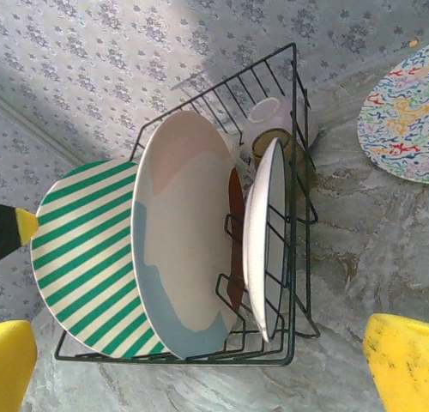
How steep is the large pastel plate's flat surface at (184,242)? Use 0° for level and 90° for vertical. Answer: 76°.
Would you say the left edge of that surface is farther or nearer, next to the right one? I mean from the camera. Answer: Nearer.
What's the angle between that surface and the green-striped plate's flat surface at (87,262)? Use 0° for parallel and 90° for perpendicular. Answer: 30°.
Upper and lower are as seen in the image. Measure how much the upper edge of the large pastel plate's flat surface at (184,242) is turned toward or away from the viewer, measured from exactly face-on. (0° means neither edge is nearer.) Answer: Away by 1°.
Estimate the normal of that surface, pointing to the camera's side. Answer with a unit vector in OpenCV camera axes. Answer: [0.91, -0.06, -0.41]
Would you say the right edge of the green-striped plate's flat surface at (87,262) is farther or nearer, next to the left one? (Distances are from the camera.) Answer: Farther.
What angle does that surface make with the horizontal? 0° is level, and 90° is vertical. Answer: 75°.
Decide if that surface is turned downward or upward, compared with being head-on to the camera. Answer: Up.
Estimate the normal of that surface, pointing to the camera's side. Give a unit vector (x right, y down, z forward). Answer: [0.61, -0.34, -0.72]
